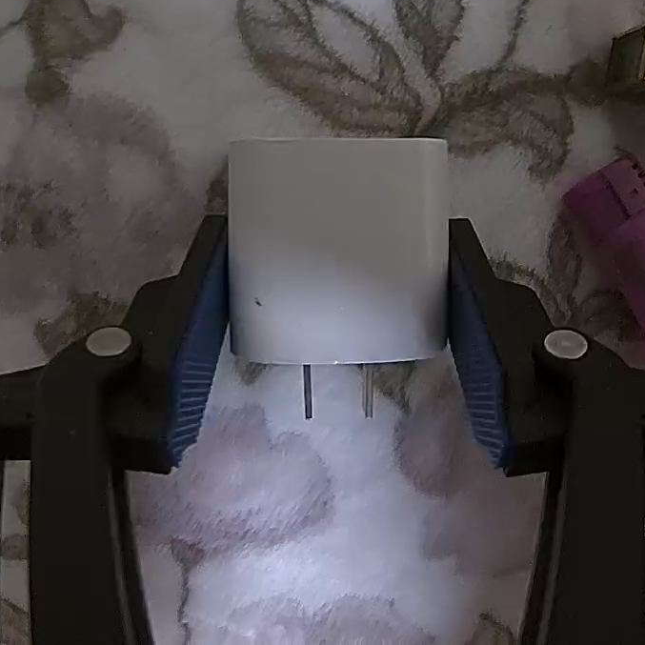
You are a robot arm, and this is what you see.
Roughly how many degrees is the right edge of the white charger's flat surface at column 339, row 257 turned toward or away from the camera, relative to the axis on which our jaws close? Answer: Toward by 1°
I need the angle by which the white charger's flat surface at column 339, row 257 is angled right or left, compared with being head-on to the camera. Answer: 0°
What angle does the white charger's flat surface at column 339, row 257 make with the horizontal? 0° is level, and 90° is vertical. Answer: 2°
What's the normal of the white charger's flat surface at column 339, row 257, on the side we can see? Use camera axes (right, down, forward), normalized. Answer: (-0.02, 0.22, -0.98)
